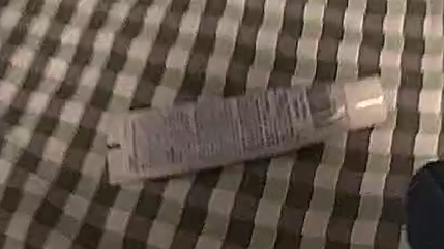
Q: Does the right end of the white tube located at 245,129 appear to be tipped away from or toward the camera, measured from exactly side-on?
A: toward the camera
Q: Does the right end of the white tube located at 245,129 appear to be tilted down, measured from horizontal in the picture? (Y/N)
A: N
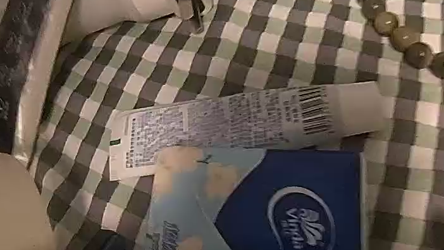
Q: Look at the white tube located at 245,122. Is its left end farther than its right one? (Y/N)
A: Y
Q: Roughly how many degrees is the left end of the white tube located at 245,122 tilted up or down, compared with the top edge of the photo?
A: 6 degrees down
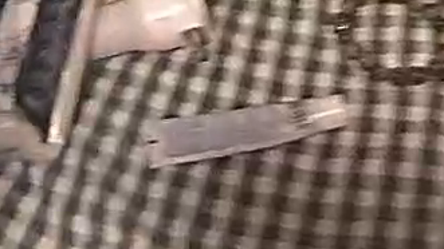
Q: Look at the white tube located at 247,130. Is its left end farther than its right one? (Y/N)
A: Y
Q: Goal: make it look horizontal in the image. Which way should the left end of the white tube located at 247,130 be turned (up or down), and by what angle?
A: turn it 11 degrees up
